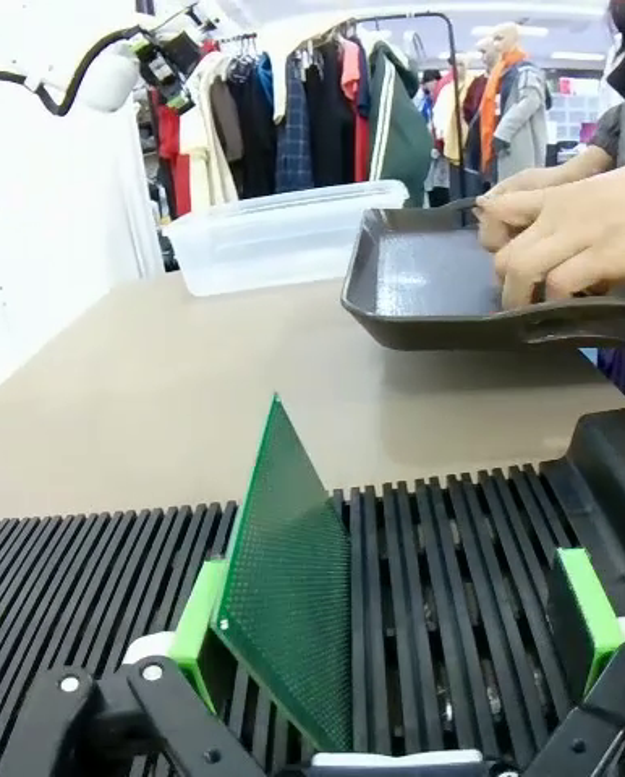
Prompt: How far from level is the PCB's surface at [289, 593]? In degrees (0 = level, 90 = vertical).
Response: 76°.

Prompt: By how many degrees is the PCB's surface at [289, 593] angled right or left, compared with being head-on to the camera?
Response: Right by 68°.

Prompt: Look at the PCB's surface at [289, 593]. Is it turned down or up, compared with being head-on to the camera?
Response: Up.

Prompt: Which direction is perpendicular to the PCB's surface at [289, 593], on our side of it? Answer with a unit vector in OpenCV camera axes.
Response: (0.92, -0.32, -0.23)

